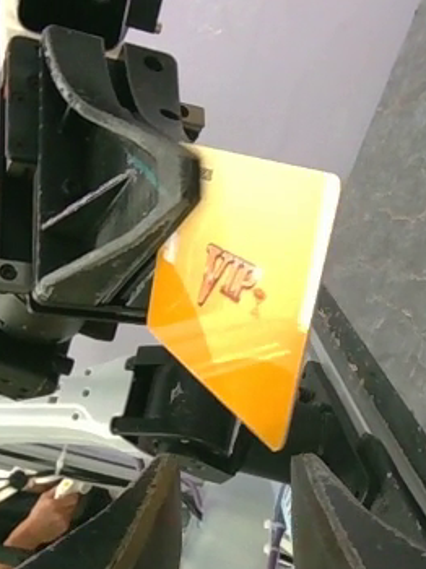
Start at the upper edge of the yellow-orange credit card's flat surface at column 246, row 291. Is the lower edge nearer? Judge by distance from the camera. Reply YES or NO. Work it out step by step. Normal (right, down, forward): [-0.88, -0.13, -0.46]
Result: YES
